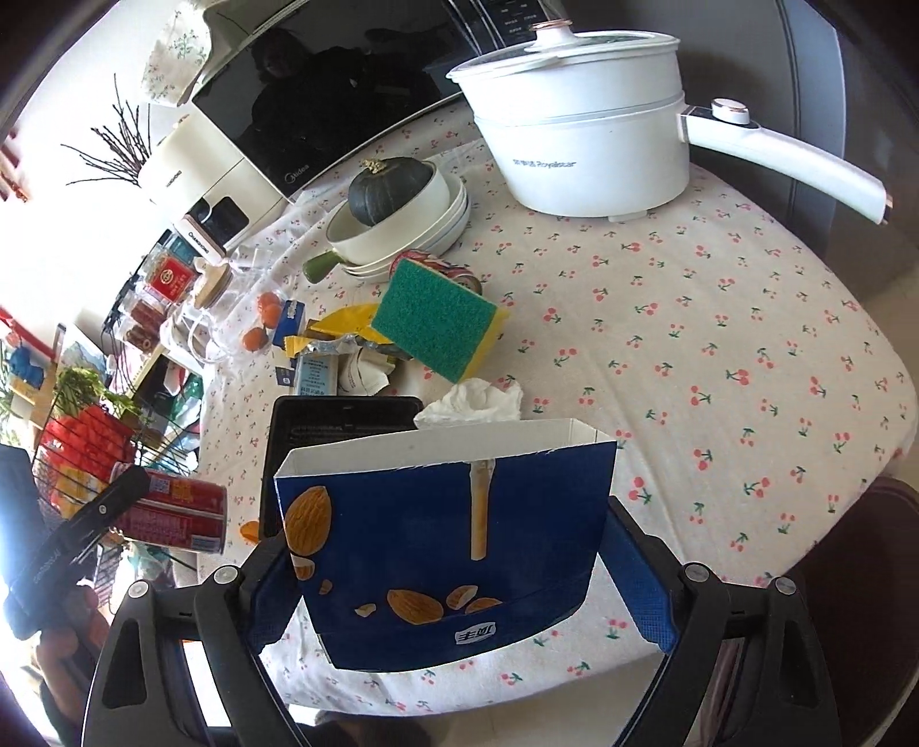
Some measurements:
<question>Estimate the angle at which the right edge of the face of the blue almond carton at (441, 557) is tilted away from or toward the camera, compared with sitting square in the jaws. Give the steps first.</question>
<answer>Normal (right, down, forward): (0.29, 0.04, -0.96)
Line between the fingertips: (1.00, 0.00, 0.00)
Result: Away by 17 degrees</answer>
